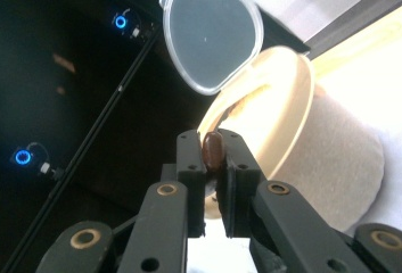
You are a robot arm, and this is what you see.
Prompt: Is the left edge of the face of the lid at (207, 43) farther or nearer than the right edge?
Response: farther

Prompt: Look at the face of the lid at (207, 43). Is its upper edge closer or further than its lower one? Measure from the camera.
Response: closer

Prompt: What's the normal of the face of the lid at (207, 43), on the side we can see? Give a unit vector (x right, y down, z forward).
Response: [-0.67, 0.58, -0.47]

